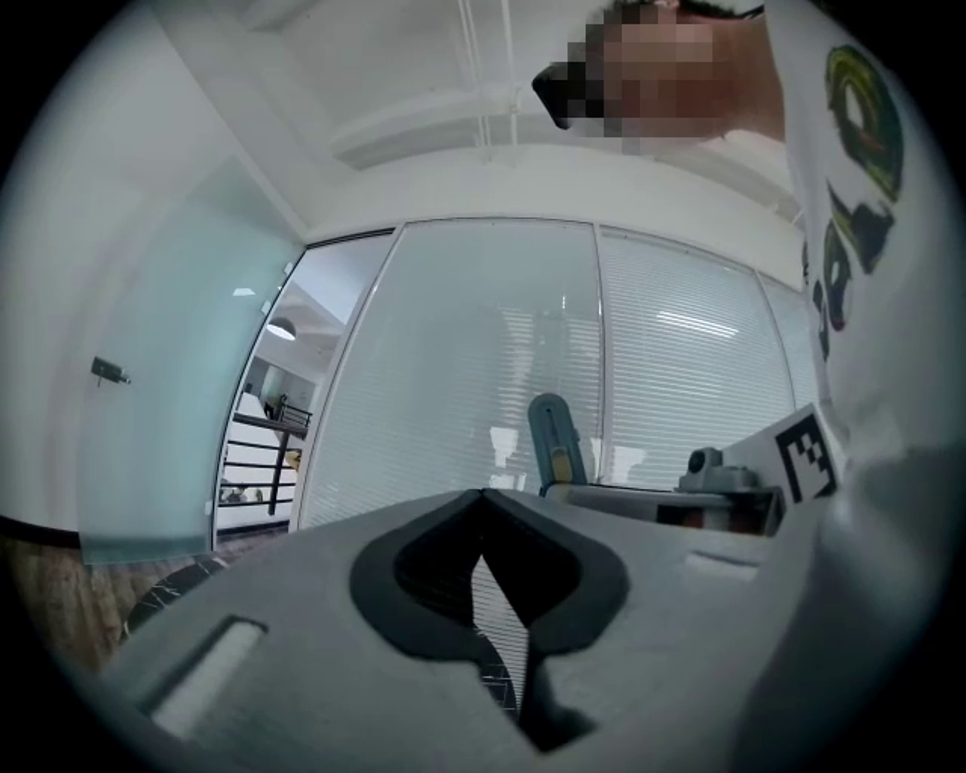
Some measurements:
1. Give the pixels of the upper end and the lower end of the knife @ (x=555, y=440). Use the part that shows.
(x=543, y=393) and (x=566, y=489)
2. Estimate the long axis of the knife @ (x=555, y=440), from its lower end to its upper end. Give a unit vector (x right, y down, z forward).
[-0.14, -0.90, 0.41]
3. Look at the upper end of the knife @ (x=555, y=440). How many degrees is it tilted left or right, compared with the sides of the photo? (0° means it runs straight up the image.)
Left by 14°
